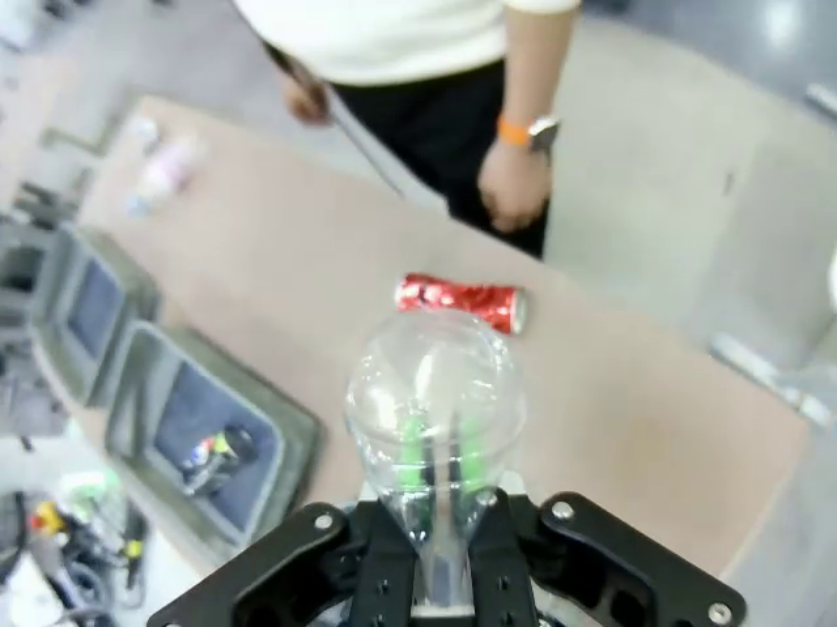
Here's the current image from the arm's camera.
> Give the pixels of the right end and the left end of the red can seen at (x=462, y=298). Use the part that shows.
(x=526, y=313) and (x=397, y=282)
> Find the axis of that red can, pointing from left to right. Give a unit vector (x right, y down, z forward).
x=0.90, y=0.23, z=-0.36
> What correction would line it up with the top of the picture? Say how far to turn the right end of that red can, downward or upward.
turn it 13° upward
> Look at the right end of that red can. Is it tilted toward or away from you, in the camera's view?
toward me
